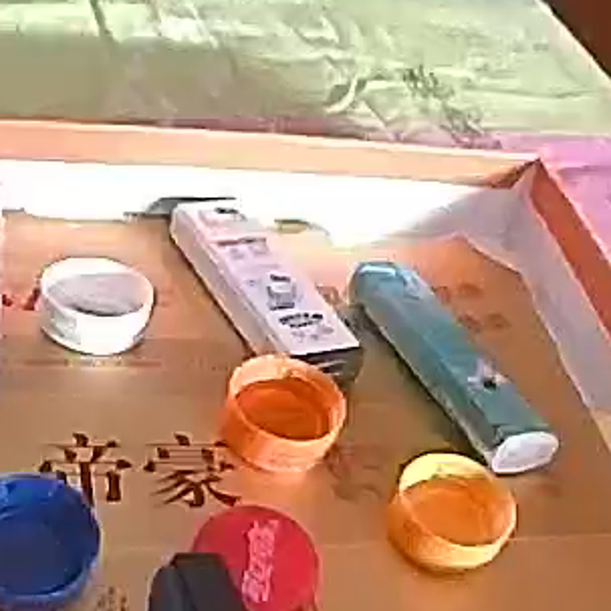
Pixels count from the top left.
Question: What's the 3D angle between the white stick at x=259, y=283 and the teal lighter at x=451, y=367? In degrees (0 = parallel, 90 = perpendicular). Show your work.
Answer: Ends: lower x=337, y=366; upper x=179, y=200
Axis, upper to lower (right, down, forward): [0.55, 0.56, -0.63]
Other ends: upper x=362, y=262; lower x=537, y=473
Other axis, lower to upper: [-0.45, -0.58, 0.68]
Result: 6 degrees

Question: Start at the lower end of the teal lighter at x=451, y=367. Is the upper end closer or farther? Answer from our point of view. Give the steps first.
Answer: Ends: upper x=362, y=262; lower x=537, y=473
Axis, lower to upper (right, down, forward): [-0.45, -0.58, 0.68]
Result: Farther

